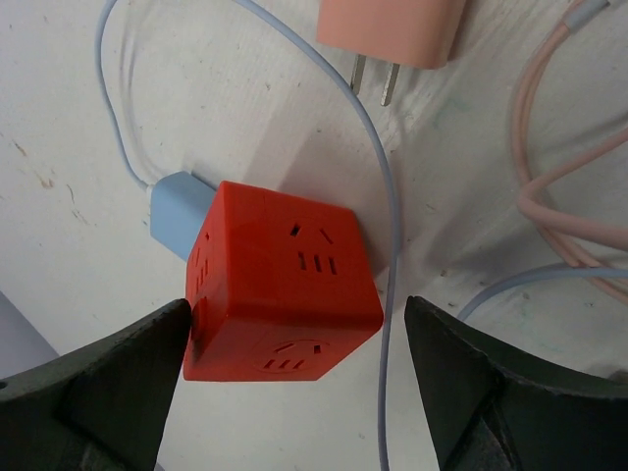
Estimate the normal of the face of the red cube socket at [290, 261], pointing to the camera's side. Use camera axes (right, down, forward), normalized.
[0.46, -0.61, -0.65]
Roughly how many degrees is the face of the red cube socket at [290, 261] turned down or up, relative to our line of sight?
up by 38°
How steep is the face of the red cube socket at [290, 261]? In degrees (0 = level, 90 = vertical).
89°
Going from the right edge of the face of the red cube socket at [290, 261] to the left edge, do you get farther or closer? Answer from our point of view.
closer
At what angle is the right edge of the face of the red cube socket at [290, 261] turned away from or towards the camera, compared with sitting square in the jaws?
away by 27°
